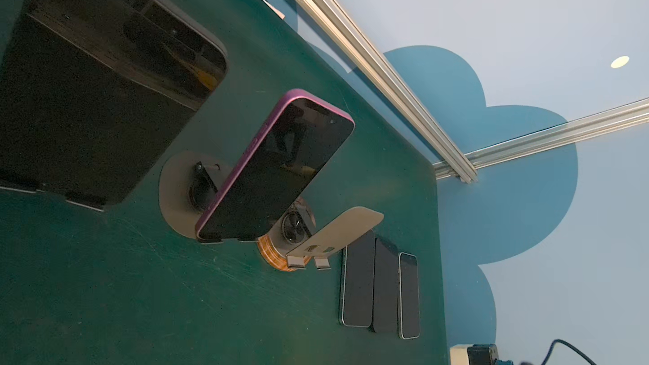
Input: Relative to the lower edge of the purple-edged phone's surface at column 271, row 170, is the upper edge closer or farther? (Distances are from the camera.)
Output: closer
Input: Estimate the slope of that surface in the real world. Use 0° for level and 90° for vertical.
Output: 62 deg
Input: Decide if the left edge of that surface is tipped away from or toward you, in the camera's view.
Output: toward
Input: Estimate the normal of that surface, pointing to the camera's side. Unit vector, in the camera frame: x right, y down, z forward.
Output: x=0.43, y=0.74, z=-0.51
